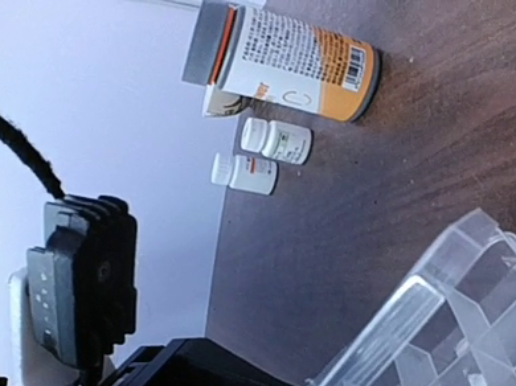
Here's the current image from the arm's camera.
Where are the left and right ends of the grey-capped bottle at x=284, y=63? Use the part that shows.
x=191, y=40 and x=375, y=93
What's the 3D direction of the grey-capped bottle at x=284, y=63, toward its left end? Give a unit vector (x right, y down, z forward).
[-0.95, -0.21, -0.21]
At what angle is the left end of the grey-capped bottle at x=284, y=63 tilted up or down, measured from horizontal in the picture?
up by 16°
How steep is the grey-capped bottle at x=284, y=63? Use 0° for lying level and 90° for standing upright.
89°
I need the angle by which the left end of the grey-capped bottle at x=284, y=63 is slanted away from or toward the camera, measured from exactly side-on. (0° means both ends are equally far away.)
toward by 12°
